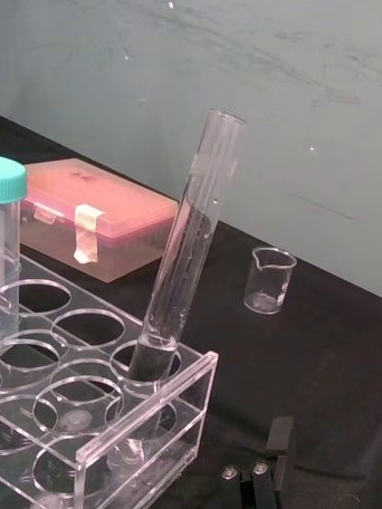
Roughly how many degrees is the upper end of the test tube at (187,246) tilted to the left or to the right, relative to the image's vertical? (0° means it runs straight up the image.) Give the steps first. Ends: upper (230,114); lower (144,382)
Result: 18° to the right
